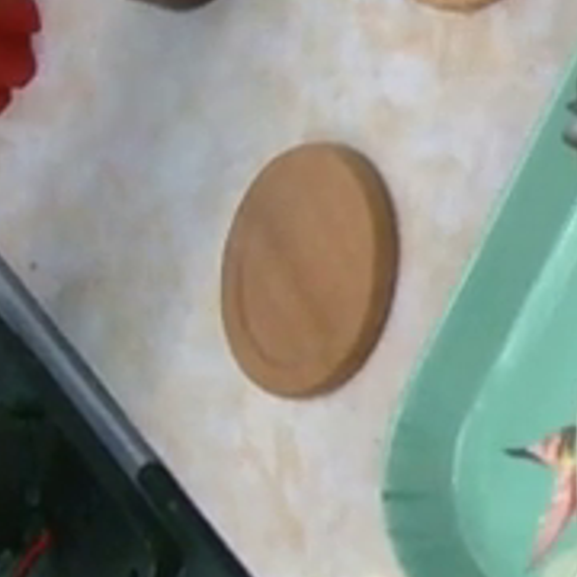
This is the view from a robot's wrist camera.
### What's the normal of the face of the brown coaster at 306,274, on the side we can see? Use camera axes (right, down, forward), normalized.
x=-0.86, y=-0.12, z=-0.50

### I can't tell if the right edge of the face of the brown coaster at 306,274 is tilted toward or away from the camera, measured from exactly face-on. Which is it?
toward

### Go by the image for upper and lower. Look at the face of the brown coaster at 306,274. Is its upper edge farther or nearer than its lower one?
farther

